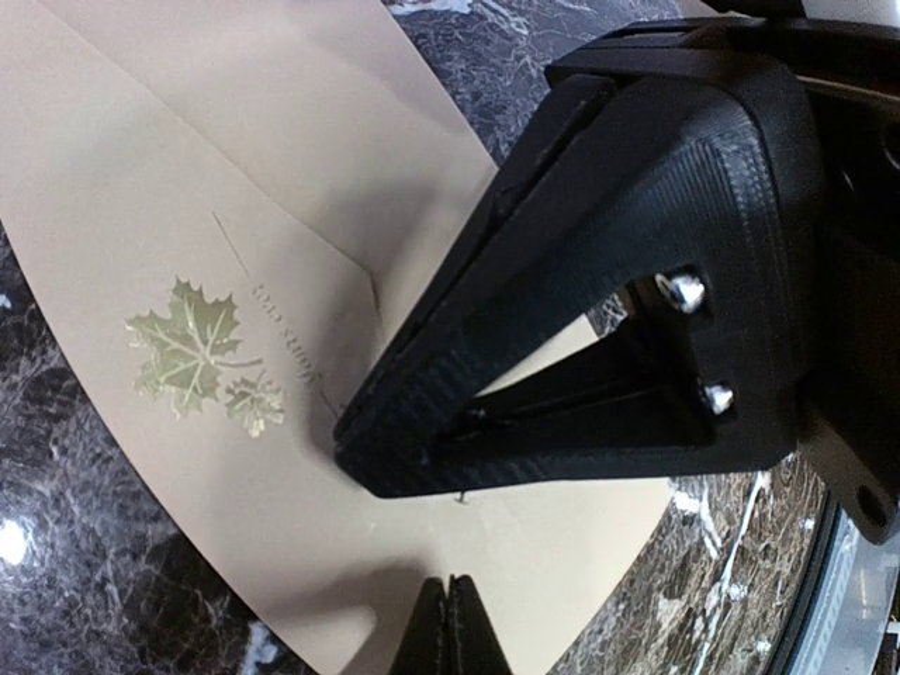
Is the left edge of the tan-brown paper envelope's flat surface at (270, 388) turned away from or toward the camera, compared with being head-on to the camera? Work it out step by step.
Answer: Normal (right, down, forward): x=0.50, y=-0.16, z=-0.85
Result: toward the camera
